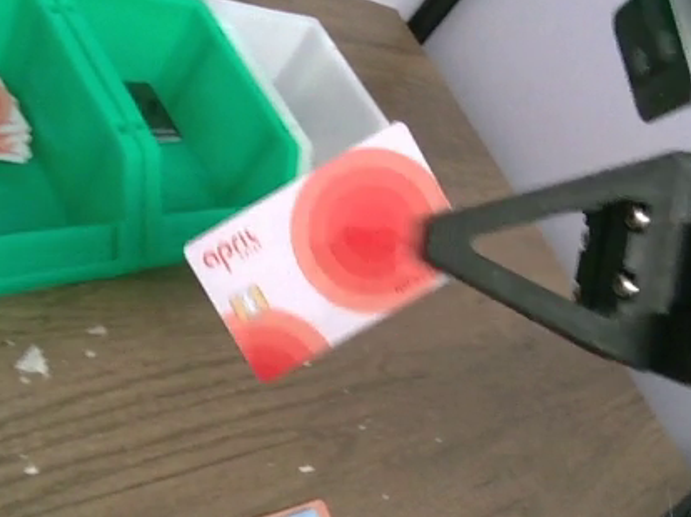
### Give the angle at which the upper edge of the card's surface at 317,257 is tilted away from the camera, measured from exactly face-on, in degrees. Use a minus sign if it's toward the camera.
2

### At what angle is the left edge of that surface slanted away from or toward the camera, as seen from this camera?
5 deg away from the camera.

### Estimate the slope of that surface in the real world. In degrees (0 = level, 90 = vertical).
55 deg.

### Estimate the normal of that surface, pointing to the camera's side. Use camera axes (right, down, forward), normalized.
[-0.05, -0.03, -1.00]

